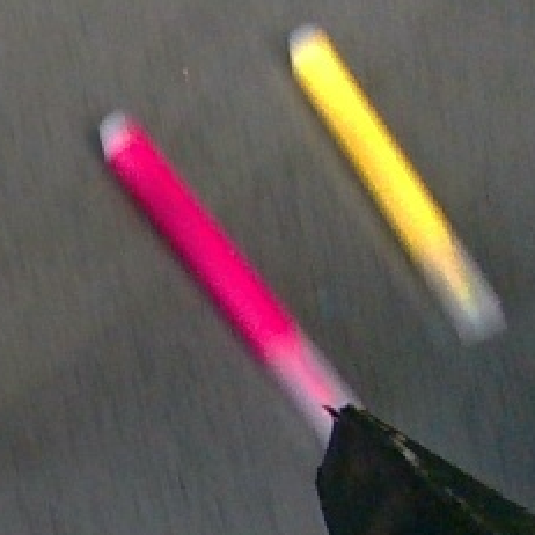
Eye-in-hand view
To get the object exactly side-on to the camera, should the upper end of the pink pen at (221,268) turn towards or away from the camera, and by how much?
0 deg

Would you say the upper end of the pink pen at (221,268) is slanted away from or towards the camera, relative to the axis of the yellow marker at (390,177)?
towards the camera

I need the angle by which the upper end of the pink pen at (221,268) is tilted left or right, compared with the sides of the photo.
left by 38 deg

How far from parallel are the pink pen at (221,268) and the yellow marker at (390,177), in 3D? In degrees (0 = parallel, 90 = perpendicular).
14 deg

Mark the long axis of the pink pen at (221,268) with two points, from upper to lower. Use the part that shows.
(105,119) and (348,432)

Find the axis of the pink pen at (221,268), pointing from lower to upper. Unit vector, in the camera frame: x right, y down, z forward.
[-0.59, -0.81, -0.03]

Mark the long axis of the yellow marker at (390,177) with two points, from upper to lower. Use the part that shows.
(296,30) and (490,334)

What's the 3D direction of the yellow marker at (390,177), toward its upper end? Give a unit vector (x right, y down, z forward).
[-0.45, -0.88, 0.16]

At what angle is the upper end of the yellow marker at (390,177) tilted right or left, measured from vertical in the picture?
left by 33 deg

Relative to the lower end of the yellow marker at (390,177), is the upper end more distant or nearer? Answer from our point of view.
more distant

